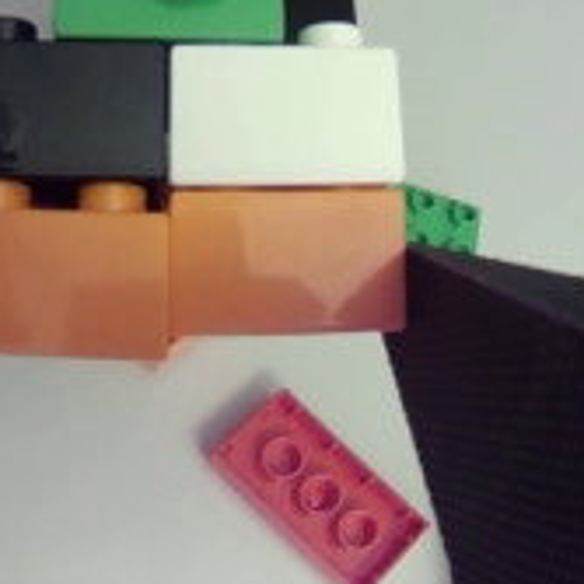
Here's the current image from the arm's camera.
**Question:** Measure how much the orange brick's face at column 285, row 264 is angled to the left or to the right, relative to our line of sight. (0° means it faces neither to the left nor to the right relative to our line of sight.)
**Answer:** 12° right

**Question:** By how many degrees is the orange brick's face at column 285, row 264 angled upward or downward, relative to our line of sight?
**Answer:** 0°

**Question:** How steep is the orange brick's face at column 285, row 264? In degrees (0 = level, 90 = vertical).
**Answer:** 26°

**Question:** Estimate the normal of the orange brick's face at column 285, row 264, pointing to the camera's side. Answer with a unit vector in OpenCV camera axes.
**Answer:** [0.21, 0.03, -0.98]

